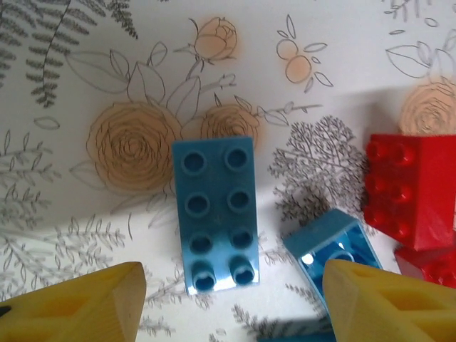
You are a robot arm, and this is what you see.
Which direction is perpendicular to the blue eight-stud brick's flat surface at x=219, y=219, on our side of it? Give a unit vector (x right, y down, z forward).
x=0.15, y=0.18, z=-0.97

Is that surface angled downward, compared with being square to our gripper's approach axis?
No.

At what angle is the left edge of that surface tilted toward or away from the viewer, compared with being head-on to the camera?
Toward the viewer by 7 degrees.

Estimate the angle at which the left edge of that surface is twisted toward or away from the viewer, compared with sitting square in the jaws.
Toward the viewer by 10 degrees.

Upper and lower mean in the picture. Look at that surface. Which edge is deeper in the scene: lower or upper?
The lower edge.

